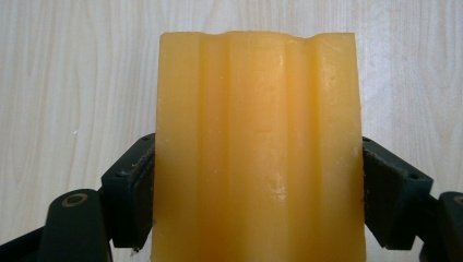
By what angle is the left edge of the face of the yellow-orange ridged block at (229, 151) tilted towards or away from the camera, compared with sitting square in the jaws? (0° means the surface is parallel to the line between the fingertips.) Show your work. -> Normal (right, down, forward): [-0.09, -0.06, -0.99]
Line between the fingertips: [1.00, 0.00, 0.00]
Result: 5 degrees away from the camera
